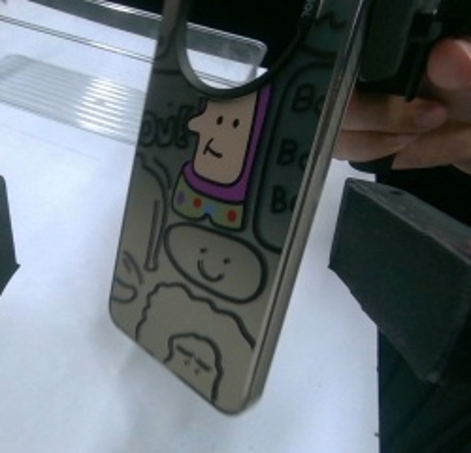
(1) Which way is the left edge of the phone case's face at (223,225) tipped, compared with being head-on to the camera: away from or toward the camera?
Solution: away
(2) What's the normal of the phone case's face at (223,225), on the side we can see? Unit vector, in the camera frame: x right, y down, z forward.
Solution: [-0.46, 0.04, -0.89]
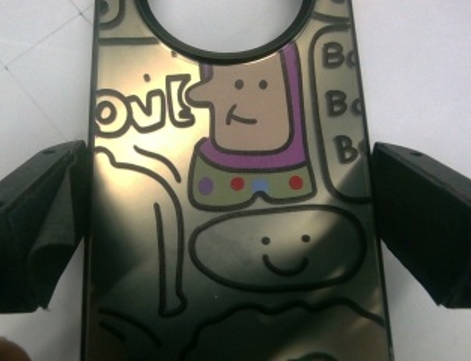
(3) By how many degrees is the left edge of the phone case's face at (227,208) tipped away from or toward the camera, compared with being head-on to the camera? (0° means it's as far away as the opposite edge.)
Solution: toward by 3 degrees
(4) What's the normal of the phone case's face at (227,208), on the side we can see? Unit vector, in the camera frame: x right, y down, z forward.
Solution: [0.08, -0.18, -0.98]
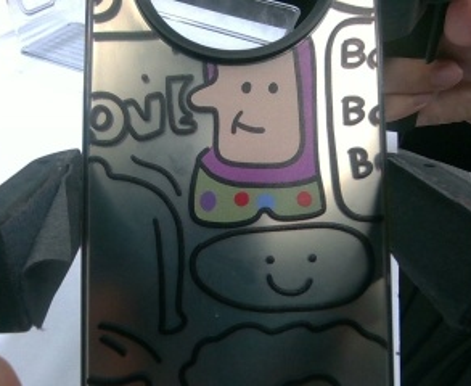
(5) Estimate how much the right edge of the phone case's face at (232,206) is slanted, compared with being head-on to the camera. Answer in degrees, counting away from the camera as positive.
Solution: 3
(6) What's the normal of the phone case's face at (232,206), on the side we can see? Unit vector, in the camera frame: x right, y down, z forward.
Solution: [0.07, -0.03, -1.00]
